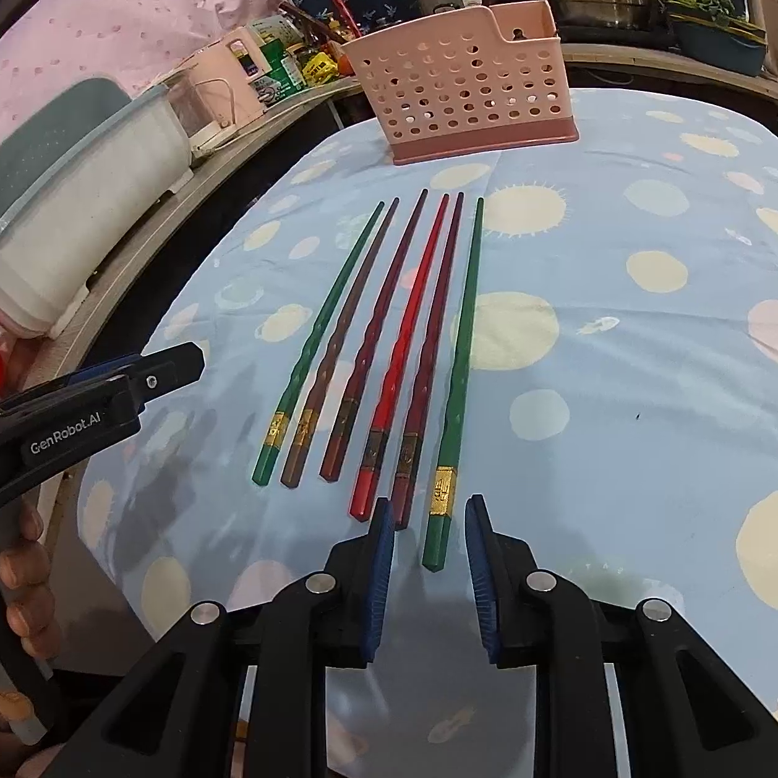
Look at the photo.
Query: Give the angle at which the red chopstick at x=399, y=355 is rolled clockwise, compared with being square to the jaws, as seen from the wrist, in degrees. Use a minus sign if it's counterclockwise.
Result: 13
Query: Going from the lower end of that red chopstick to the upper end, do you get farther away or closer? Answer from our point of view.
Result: farther away
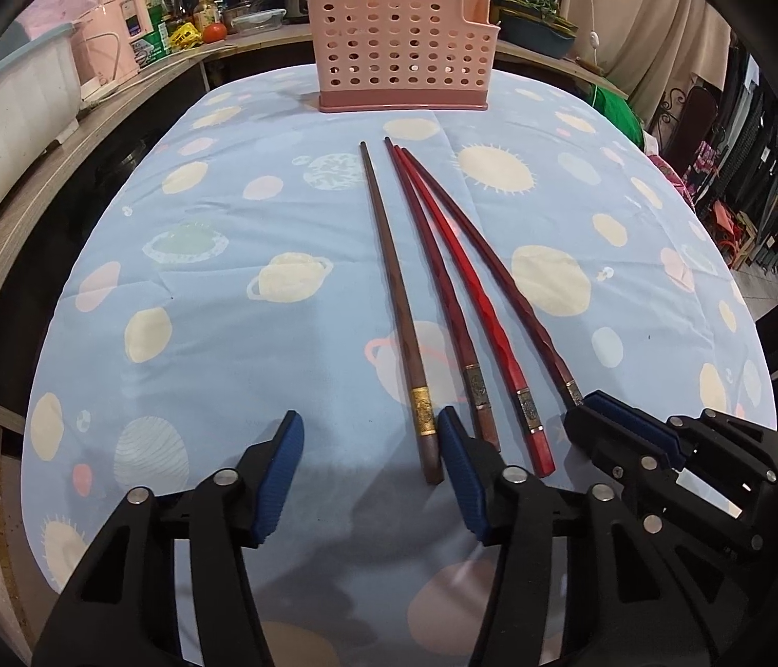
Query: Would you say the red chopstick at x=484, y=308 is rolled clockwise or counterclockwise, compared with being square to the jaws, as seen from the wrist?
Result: counterclockwise
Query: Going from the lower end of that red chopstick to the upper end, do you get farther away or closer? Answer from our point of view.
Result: farther away
